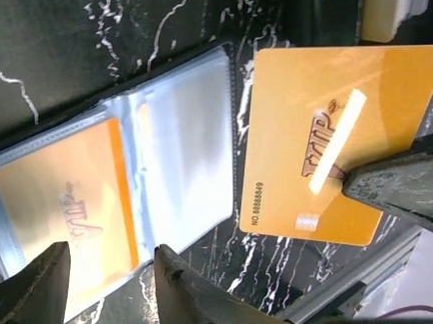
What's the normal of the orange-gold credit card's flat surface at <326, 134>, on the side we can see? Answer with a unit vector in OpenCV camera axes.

(-0.08, 0.55, -0.83)

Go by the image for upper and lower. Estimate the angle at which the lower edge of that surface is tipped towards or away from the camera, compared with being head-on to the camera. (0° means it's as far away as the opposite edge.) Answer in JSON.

{"direction": "away", "degrees": 30}

